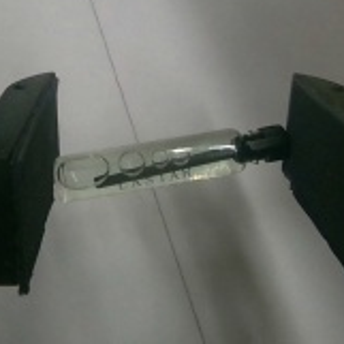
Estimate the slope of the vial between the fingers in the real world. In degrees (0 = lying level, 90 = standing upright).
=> 0°.
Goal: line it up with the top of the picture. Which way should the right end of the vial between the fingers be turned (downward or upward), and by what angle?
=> Turn it down by 9°.
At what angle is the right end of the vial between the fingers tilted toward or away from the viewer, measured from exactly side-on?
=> Away by 3°.
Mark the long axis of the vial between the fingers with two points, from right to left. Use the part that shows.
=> [241, 151] and [54, 180]
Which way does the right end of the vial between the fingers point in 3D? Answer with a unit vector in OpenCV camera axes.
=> [0.98, -0.16, 0.10]
